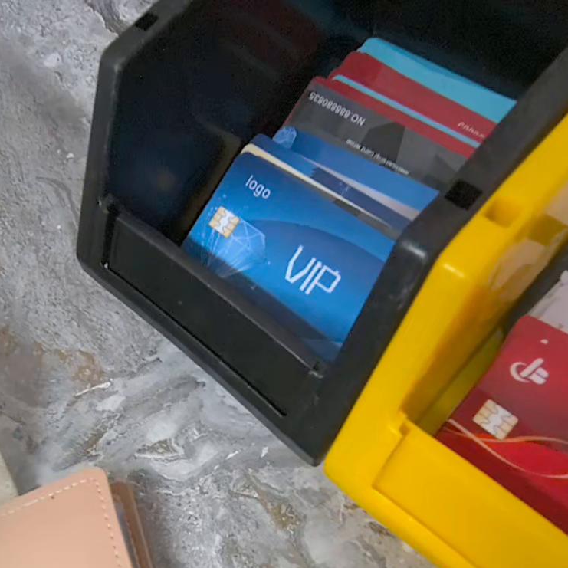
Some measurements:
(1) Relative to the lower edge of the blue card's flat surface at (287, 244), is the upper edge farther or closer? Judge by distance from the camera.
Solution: Farther
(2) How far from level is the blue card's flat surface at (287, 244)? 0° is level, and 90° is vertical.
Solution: 18°
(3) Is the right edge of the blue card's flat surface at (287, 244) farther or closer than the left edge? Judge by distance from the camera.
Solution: Closer
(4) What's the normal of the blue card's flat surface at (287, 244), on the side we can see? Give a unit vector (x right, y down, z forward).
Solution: x=-0.26, y=-0.36, z=-0.90
